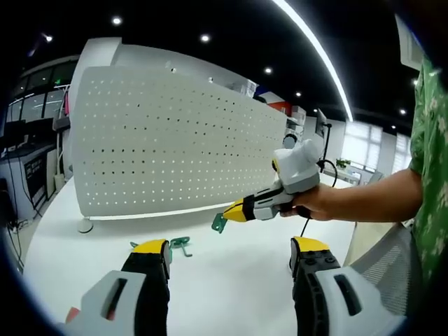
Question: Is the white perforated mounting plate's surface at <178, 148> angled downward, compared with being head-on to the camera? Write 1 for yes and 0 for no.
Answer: 1

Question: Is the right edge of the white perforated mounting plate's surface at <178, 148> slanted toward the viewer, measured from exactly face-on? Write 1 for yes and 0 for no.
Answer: 0

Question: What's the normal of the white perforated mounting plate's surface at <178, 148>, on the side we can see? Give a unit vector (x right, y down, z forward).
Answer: (0.56, 0.27, -0.78)

